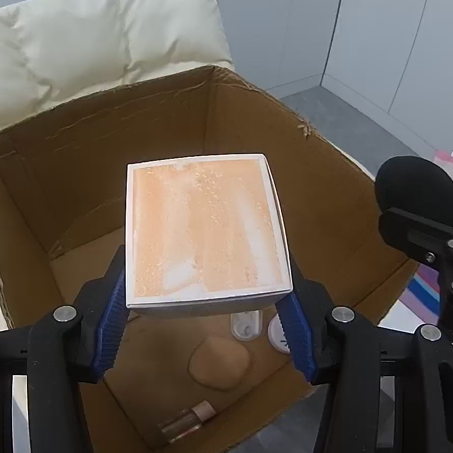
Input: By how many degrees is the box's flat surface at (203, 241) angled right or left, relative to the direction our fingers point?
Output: 0 deg.
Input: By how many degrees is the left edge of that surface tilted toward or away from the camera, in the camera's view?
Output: 1 deg toward.
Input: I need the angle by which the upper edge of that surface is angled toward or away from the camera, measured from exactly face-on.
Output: 17 deg away.
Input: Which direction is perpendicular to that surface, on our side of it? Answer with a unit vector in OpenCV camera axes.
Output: (0.09, -0.34, -0.94)
